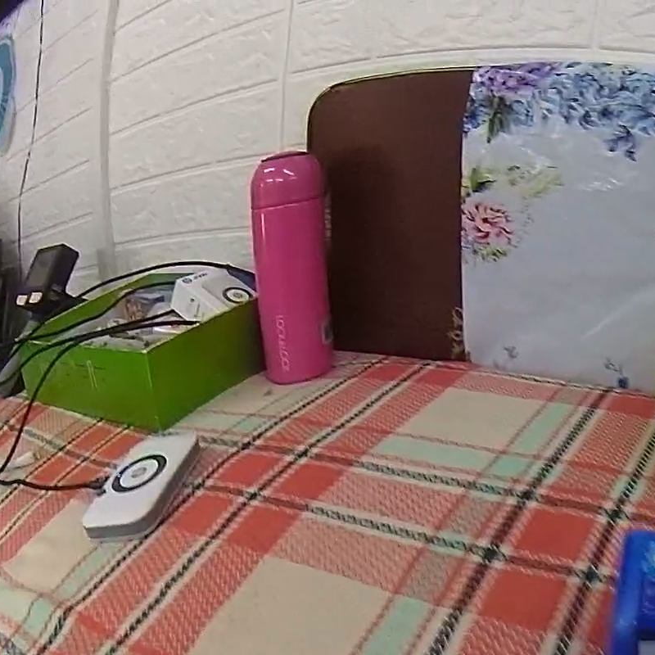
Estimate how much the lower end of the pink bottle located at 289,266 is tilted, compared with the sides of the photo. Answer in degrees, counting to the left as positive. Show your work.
Ends: lower 303,380; upper 284,153
Result: -5
